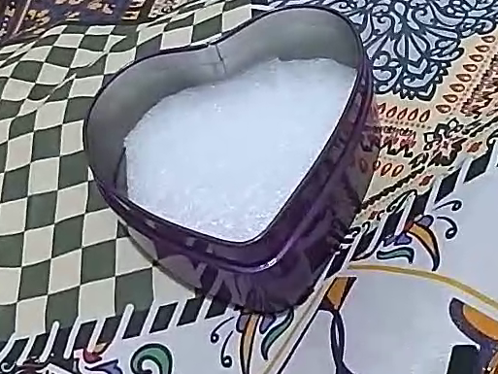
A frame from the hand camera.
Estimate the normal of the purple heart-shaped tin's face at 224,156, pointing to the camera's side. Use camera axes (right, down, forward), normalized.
[-0.31, -0.68, -0.67]
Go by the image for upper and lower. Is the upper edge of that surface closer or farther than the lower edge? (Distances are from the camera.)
Farther
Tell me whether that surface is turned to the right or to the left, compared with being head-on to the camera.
Left
